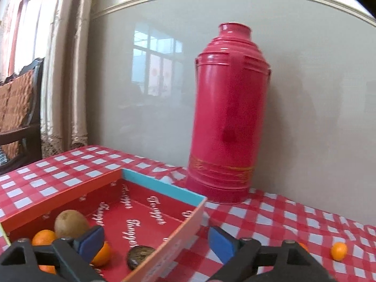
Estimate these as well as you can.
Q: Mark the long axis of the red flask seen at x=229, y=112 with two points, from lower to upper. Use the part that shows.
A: x=216, y=202 and x=233, y=22
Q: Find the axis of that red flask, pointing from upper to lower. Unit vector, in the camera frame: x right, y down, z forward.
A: x=-0.08, y=0.97, z=0.25
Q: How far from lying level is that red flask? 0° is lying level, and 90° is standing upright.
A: 88°.
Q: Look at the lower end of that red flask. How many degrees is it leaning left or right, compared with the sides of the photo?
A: 6° left.
